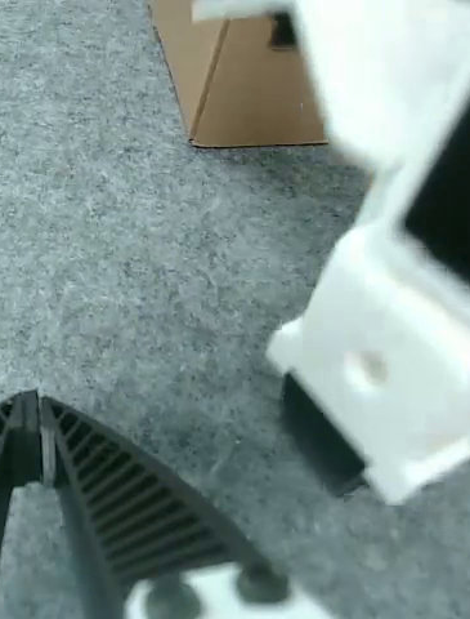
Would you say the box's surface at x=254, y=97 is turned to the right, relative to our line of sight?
yep
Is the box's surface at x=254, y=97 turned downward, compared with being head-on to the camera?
yep
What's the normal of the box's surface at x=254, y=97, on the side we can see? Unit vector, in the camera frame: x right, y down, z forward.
[0.20, 0.88, -0.43]
